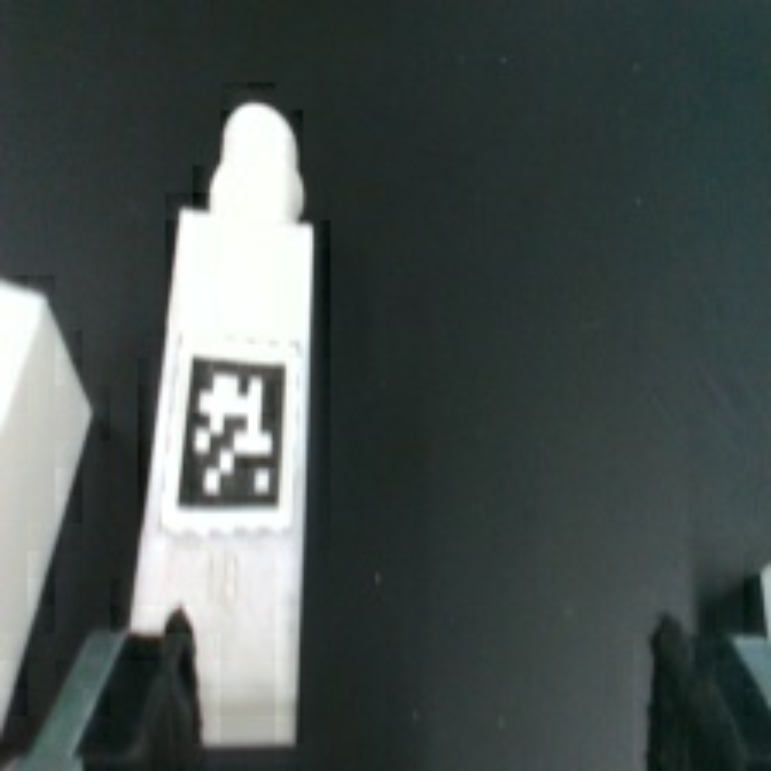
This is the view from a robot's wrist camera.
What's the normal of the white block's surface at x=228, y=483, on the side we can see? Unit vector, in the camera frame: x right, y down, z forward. (0.13, -0.51, -0.85)
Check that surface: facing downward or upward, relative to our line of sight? Up.
